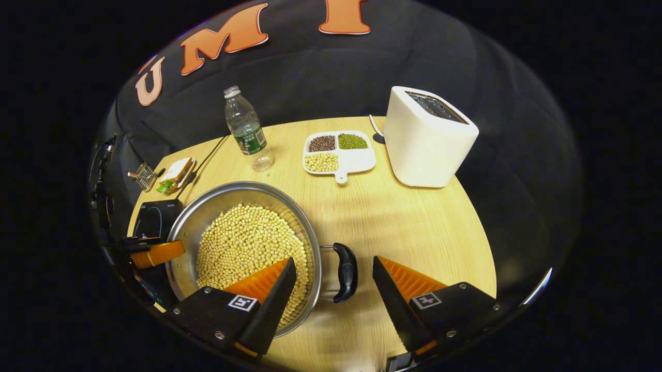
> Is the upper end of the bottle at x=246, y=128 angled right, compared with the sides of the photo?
No.
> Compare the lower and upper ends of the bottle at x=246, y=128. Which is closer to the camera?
The upper end.
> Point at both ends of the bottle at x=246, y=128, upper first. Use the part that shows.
x=230, y=87 and x=265, y=169
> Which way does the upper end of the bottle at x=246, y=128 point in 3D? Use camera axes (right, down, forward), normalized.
x=-0.12, y=-0.70, z=-0.70
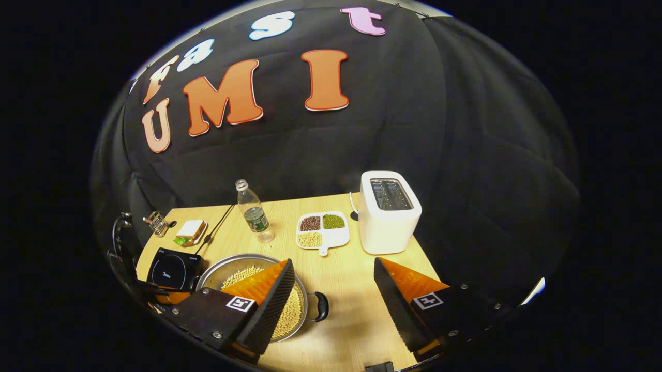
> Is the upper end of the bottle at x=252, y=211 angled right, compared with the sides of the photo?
No.
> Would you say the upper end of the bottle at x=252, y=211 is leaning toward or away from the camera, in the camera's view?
Toward the camera.
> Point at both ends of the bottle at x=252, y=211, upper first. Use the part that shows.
x=238, y=180 and x=269, y=241
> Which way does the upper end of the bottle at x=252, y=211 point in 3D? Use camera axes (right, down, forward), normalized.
x=-0.17, y=-0.90, z=-0.40
